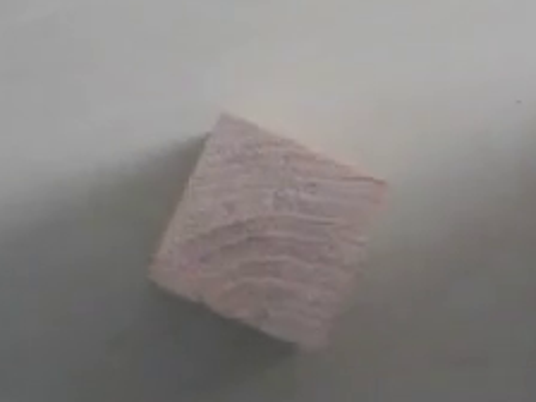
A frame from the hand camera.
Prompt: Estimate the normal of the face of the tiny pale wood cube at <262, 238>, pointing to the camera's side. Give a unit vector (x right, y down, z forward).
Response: (0.04, -0.03, -1.00)

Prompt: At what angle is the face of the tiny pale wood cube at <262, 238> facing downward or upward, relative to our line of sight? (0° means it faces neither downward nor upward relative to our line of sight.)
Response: 0 deg

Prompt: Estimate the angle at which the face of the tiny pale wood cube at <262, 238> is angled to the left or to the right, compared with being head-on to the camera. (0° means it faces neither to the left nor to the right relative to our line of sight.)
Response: right by 2 deg

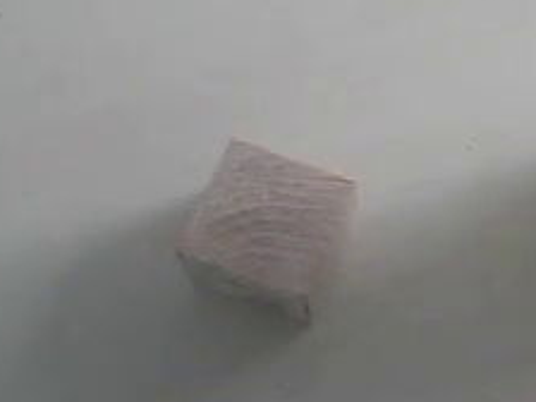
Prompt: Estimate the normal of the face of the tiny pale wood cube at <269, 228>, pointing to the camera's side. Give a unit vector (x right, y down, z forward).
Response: (-0.07, -0.27, -0.96)

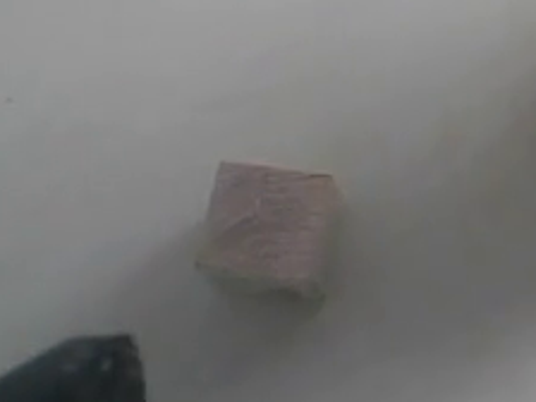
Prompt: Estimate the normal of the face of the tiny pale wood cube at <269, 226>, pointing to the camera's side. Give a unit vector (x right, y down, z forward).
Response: (-0.15, -0.24, -0.96)

